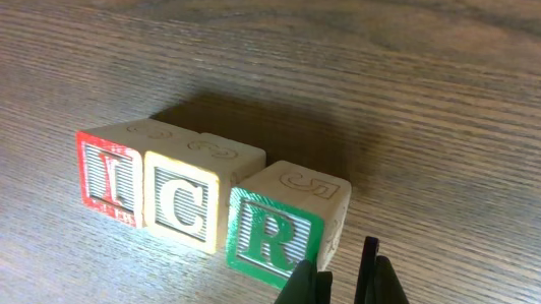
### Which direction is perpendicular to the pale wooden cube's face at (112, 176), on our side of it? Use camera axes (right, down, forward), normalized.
[-0.45, 0.25, -0.86]

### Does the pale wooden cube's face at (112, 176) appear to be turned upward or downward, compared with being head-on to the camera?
downward

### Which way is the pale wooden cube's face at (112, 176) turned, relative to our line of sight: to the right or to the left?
to the left

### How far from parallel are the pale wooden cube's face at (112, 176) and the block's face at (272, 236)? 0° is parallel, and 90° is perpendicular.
1 degree

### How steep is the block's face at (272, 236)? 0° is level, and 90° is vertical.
1 degree

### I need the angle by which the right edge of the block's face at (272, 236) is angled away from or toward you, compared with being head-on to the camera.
toward me by 30 degrees

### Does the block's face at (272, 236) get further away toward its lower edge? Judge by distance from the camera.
yes

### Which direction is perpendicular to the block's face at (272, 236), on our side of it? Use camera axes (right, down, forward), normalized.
[-0.45, 0.24, -0.86]

